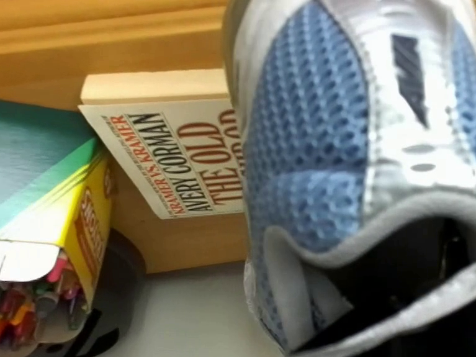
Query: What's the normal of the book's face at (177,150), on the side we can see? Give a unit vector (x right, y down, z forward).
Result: x=-0.04, y=0.75, z=-0.66
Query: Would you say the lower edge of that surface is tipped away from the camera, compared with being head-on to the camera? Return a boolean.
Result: true
